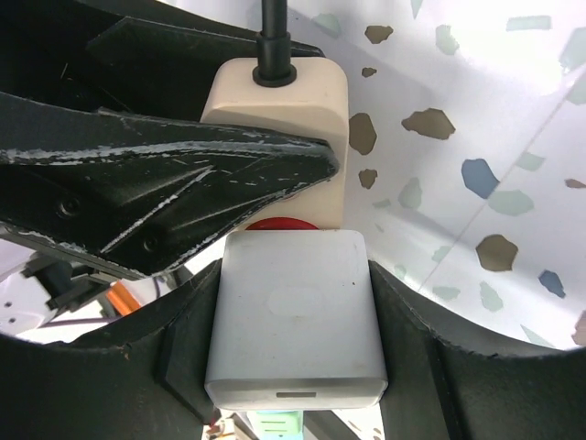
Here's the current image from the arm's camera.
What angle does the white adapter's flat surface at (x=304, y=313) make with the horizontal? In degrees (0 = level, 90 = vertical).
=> 87°
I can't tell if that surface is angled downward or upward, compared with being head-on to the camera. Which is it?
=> Up
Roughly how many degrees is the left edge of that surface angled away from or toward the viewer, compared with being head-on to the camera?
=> Toward by 1°
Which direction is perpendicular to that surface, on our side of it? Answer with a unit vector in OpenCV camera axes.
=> x=-0.01, y=-0.64, z=-0.77
